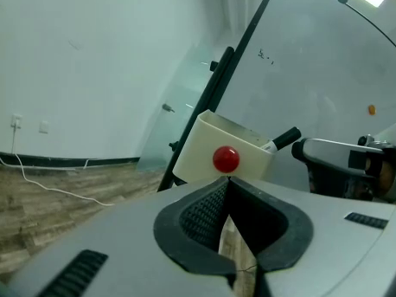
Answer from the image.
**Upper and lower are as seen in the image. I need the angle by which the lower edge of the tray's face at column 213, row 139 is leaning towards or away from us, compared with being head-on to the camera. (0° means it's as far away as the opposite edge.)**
2 degrees away from us

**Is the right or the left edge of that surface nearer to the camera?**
the right edge

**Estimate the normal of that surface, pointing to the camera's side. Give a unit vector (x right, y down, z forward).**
(-0.25, 0.10, -0.96)

